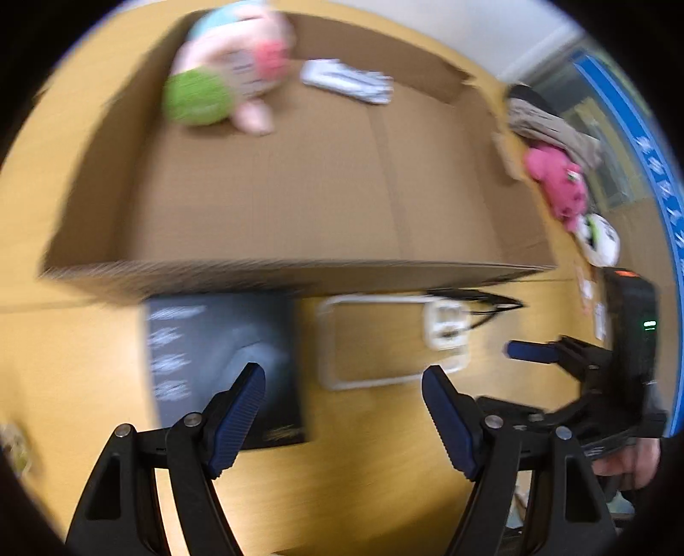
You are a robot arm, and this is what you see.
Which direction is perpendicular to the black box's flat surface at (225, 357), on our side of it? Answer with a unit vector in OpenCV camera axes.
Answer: [0.37, -0.23, -0.90]
